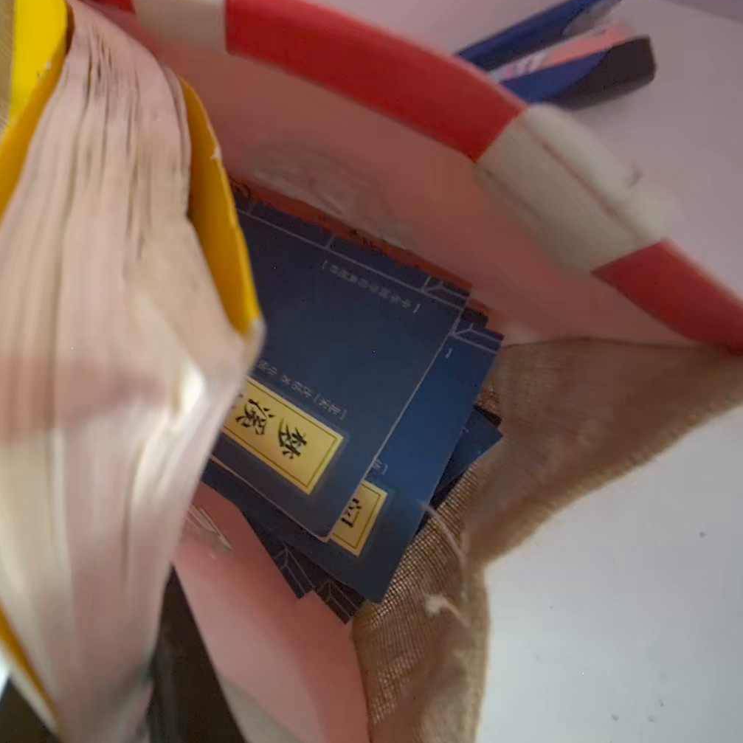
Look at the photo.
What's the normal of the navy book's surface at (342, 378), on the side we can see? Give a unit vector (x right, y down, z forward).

x=0.11, y=-0.17, z=-0.98

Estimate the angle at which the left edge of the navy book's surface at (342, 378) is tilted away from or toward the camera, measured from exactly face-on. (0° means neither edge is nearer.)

4° toward the camera

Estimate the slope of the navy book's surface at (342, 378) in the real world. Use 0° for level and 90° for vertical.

3°

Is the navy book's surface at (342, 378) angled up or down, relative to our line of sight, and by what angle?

9° up

